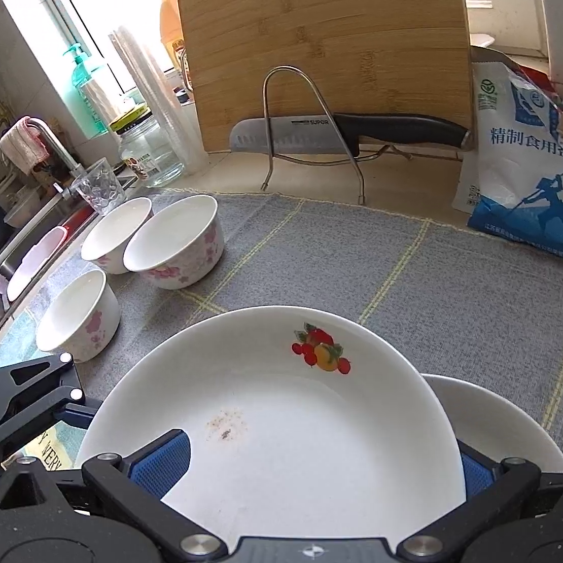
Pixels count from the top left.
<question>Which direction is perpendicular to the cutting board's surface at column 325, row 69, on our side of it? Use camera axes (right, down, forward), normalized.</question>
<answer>[-0.63, 0.45, -0.64]</answer>
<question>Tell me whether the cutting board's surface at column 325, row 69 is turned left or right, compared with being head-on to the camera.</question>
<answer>Left.</answer>
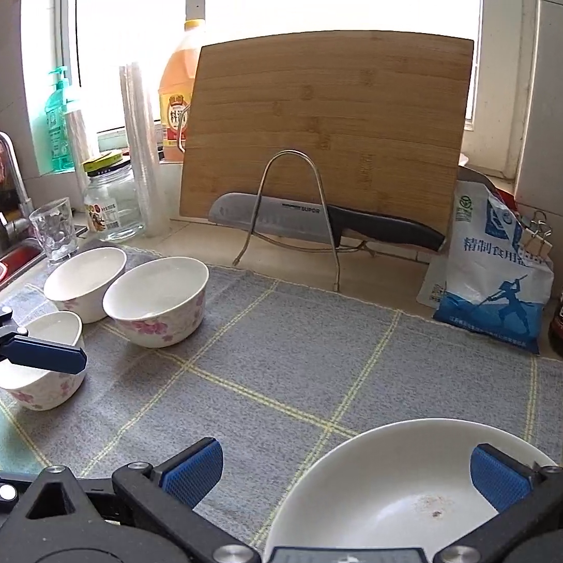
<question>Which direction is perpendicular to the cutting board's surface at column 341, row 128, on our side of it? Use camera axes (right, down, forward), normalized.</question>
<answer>[-0.46, 0.19, -0.87]</answer>
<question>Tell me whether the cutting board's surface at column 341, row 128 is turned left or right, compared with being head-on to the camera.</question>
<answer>Left.</answer>
